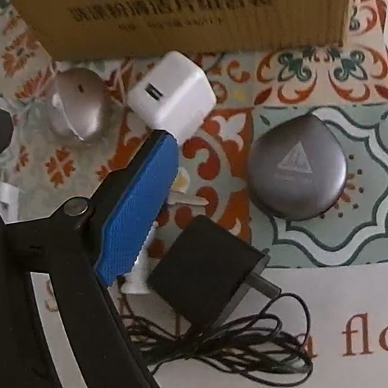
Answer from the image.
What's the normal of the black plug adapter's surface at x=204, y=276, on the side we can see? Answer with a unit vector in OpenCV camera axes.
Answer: [-0.33, -0.26, -0.91]
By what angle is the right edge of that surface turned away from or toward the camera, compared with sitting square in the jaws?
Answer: toward the camera by 5 deg
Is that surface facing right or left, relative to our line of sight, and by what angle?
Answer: left by 19 deg
